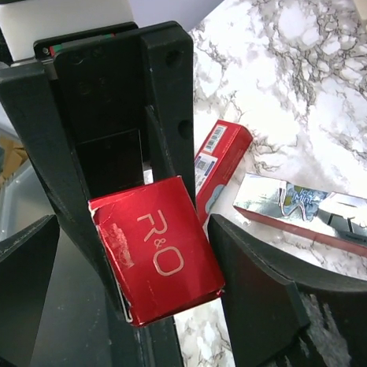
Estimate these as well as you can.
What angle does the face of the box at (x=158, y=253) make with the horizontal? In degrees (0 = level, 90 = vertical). 43°
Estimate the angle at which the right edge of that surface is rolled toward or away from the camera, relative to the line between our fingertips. 1° away from the camera
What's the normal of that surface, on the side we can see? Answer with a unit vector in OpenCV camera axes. (0.14, -0.34, -0.93)
